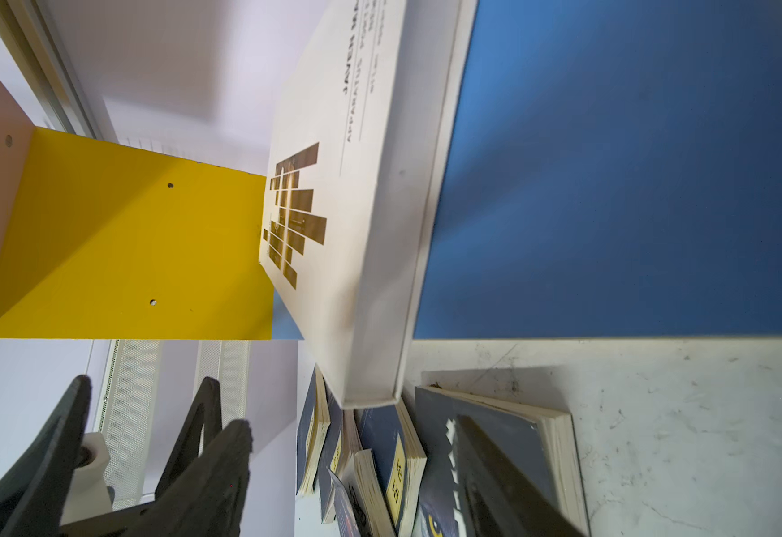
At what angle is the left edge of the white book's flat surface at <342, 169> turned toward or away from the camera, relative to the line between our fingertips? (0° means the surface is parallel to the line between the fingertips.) away by 66°
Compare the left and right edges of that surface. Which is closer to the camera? right
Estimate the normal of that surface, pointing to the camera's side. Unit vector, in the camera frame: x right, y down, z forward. [-0.84, -0.06, -0.54]
